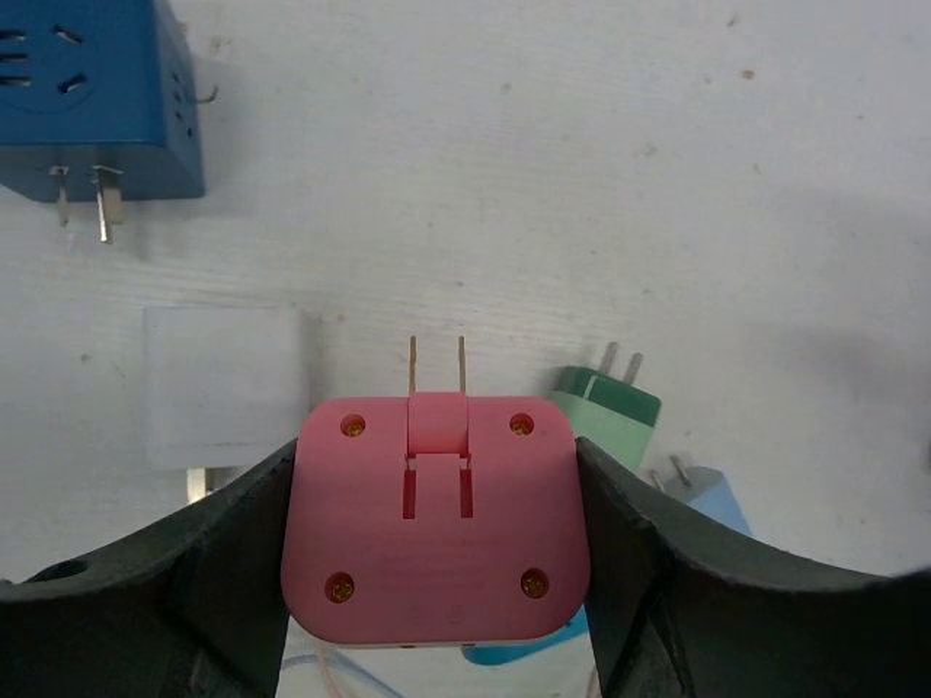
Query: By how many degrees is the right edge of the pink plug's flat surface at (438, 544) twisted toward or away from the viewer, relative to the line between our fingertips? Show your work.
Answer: Normal (right, down, forward): (0.03, -0.49, -0.87)
Line between the fingertips: (1.00, 0.00, 0.00)
Result: Away by 2 degrees.
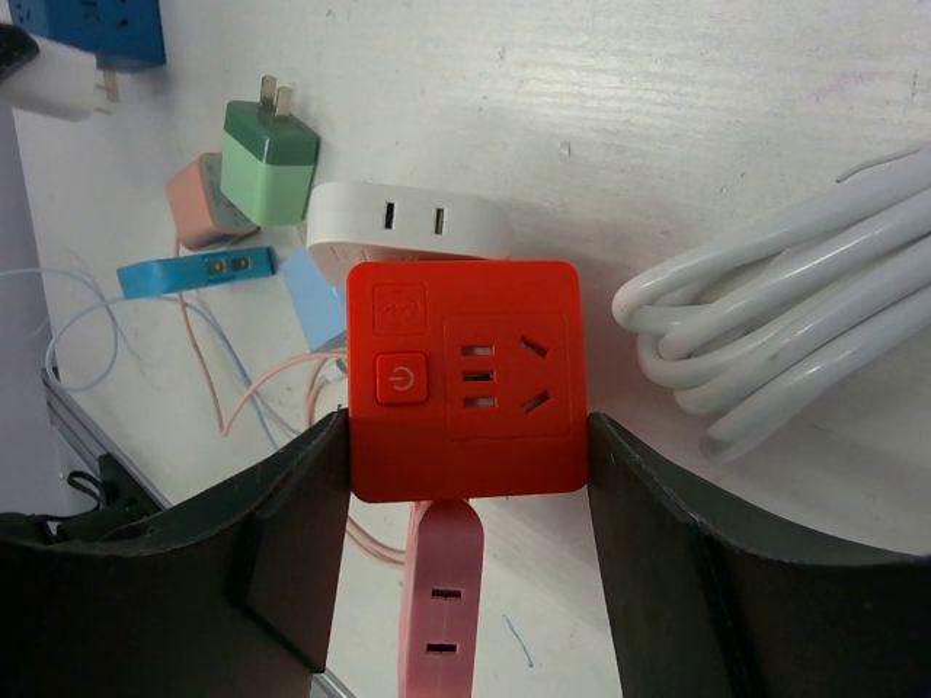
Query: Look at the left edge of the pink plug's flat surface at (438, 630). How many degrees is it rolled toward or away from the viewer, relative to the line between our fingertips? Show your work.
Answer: Normal (right, down, forward): (0.05, 0.05, -1.00)
Line between the fingertips: (1.00, 0.00, -0.02)
Result: Toward by 4 degrees.
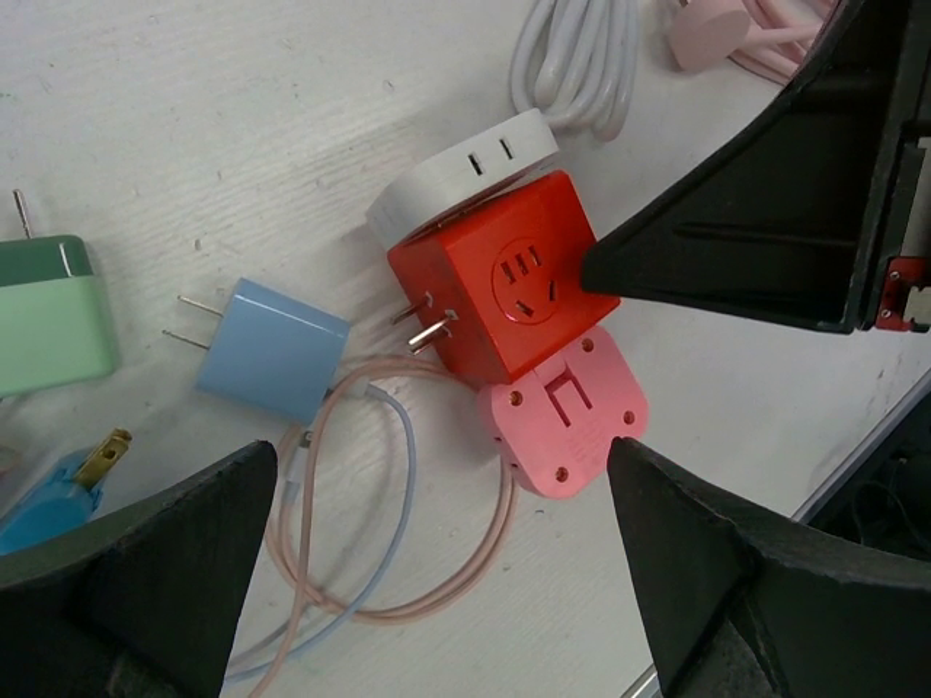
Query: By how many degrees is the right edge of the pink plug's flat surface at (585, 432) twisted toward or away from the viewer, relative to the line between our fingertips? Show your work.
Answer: Normal (right, down, forward): (0.38, -0.09, -0.92)
Line between the fingertips: (1.00, 0.00, 0.00)
Result: Away by 23 degrees.
